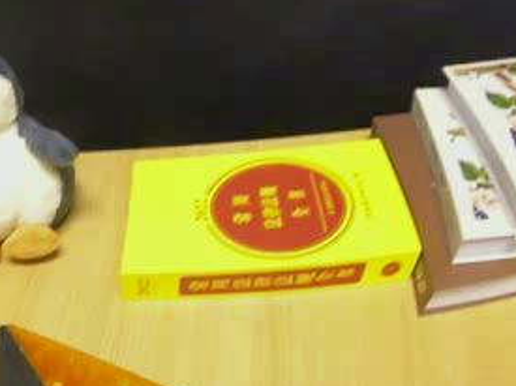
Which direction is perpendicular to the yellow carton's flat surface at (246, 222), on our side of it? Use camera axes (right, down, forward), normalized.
x=0.02, y=-0.75, z=-0.66
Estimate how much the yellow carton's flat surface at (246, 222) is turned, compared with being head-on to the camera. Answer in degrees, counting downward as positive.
-46
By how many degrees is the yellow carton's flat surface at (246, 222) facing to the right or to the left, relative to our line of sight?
Right by 2 degrees
